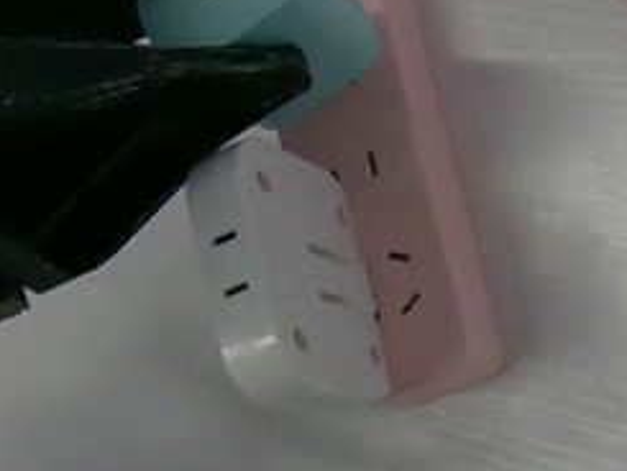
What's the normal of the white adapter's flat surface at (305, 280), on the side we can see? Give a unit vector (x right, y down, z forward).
x=0.81, y=-0.35, z=-0.47
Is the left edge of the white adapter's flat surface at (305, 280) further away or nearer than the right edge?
Nearer.
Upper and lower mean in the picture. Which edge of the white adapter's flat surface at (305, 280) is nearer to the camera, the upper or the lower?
The lower edge.
